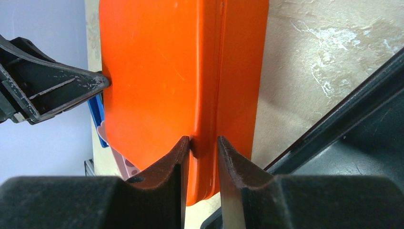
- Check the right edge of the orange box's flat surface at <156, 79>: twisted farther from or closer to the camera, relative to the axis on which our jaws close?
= Closer.
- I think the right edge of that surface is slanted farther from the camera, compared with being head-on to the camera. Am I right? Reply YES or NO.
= NO
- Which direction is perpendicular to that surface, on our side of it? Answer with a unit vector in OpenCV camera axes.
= (-0.74, 0.15, -0.66)
